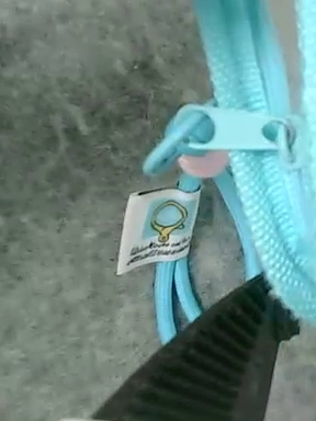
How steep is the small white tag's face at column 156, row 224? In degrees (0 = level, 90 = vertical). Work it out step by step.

Normal (right, down, forward): [0.16, 0.33, -0.93]
Up: [-0.04, -0.01, -1.00]
Result: 23 deg

